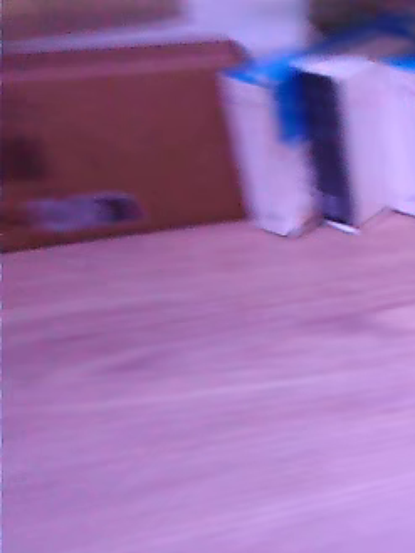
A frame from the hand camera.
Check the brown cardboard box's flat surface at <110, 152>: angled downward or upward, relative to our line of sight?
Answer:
downward
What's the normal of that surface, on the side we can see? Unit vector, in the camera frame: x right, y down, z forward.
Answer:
x=0.06, y=0.47, z=-0.88
